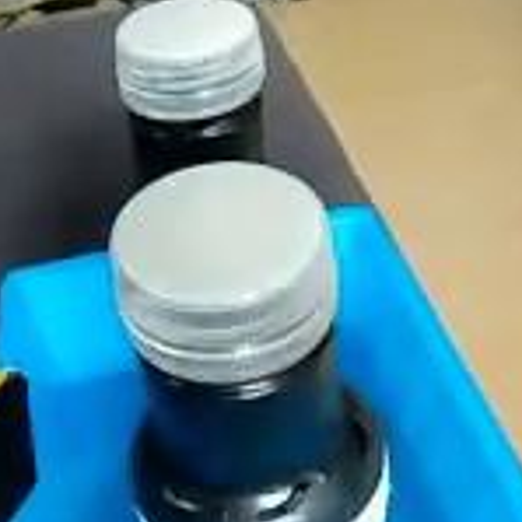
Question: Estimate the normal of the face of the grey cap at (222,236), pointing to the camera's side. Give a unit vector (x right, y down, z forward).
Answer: x=-0.09, y=-0.67, z=-0.73

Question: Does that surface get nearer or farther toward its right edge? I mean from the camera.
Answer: nearer

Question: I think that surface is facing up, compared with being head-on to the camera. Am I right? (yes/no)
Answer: yes

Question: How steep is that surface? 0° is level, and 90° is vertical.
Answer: 4 degrees

